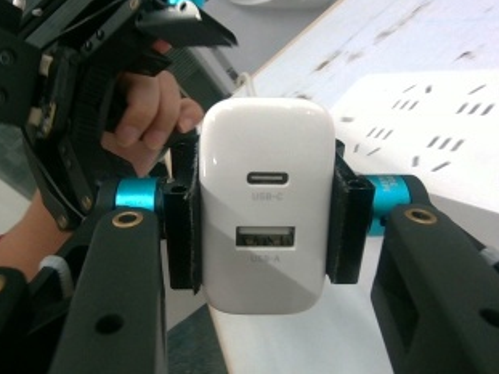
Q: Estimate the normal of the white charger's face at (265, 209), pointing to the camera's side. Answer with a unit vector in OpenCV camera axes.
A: [0.01, 0.19, -0.98]
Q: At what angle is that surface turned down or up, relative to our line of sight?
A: 15° down.
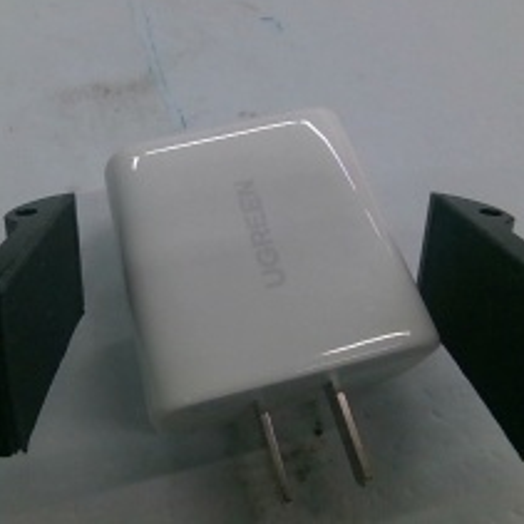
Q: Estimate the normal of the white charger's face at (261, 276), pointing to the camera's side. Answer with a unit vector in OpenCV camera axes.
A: [0.07, -0.41, -0.91]
